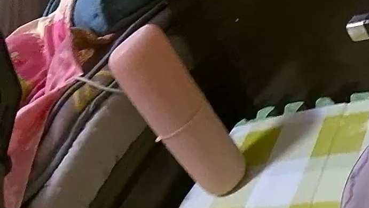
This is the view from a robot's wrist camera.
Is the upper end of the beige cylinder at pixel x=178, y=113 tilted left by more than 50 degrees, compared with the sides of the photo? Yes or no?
No
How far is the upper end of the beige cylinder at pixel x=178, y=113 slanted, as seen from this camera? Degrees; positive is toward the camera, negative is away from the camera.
20
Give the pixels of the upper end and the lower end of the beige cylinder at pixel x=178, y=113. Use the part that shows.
x=129, y=36 and x=233, y=188
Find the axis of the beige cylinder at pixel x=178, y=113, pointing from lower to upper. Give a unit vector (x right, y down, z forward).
[-0.56, -0.76, -0.32]
